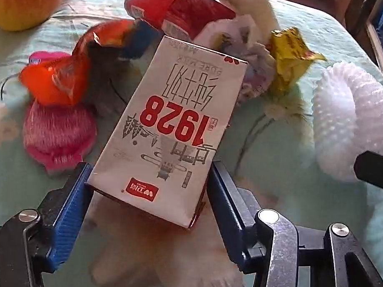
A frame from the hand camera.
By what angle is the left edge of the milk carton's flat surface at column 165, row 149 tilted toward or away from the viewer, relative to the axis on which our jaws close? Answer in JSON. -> {"direction": "away", "degrees": 8}
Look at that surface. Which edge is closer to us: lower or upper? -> lower
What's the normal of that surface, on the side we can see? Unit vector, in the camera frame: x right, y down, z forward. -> x=0.03, y=-0.24, z=-0.97
